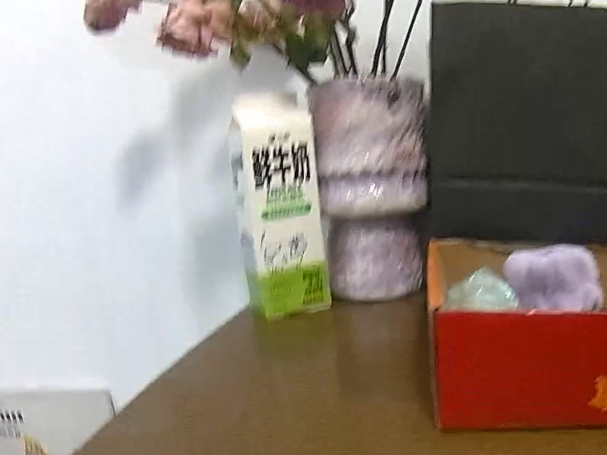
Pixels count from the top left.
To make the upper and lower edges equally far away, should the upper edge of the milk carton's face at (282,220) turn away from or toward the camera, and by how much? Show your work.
Normal (right, down, forward): (0.31, 0.05, -0.95)
Result: turn it 2 degrees away from the camera
